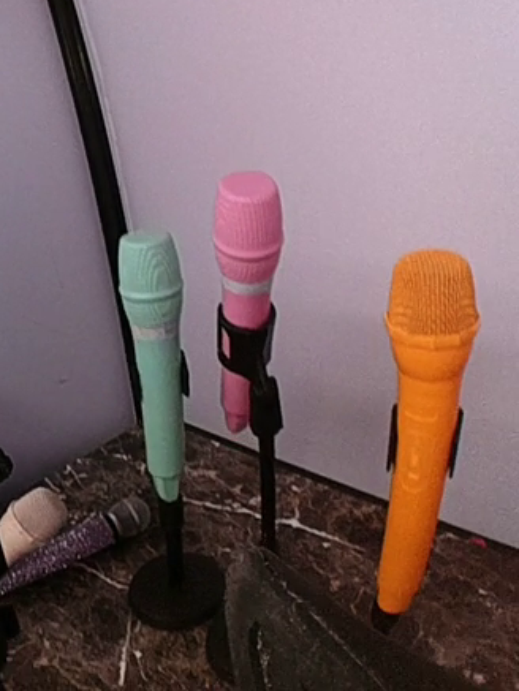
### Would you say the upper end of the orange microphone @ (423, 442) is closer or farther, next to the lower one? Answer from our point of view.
Closer.

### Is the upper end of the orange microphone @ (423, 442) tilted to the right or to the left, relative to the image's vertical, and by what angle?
6° right.

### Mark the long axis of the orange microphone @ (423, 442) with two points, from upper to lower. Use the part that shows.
(429, 250) and (386, 632)

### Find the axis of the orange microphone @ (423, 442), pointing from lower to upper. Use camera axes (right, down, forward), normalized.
x=-0.12, y=-0.88, z=-0.45

